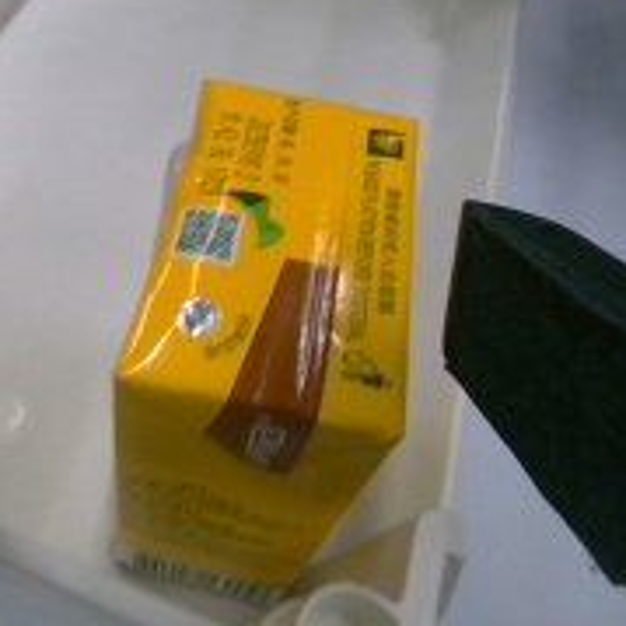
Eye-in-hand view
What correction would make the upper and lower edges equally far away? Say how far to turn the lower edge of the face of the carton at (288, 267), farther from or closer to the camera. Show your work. Normal (right, down, forward): [0.22, -0.45, -0.86]
Result: Turn it 31° farther from the camera
